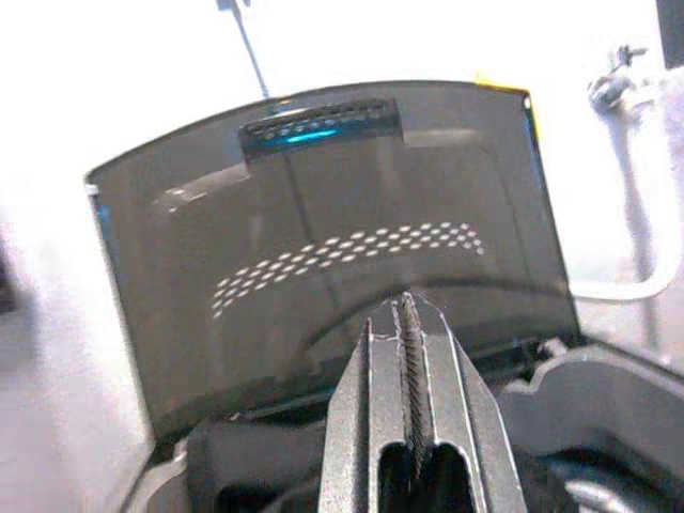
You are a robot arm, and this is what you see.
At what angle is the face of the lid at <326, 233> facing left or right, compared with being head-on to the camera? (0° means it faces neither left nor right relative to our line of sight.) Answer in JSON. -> {"direction": "right", "degrees": 2}
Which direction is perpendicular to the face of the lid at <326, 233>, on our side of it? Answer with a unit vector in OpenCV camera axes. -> (0.08, 0.02, -1.00)
